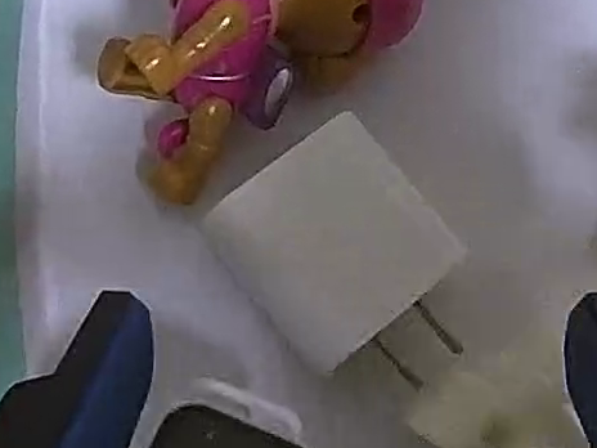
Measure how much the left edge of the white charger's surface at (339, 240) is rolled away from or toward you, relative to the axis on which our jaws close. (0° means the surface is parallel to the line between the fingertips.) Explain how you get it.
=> Normal (right, down, forward): [0.11, -0.21, -0.97]
Line between the fingertips: [1.00, 0.01, -0.05]
Result: Toward by 9 degrees.
